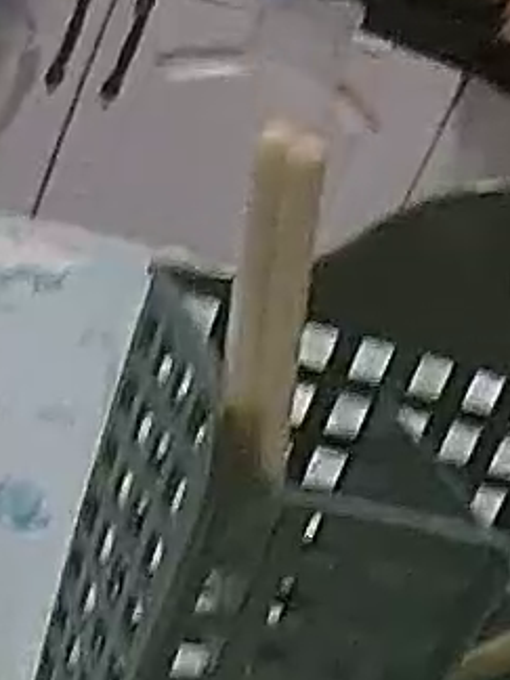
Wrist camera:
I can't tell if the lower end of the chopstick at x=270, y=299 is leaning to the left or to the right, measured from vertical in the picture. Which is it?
to the left
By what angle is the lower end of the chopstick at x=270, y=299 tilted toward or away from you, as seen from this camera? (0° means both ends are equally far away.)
44 degrees away from me
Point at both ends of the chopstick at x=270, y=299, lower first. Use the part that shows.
x=246, y=477 and x=296, y=123
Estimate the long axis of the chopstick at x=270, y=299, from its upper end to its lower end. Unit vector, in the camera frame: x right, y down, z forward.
x=-0.08, y=0.70, z=0.71
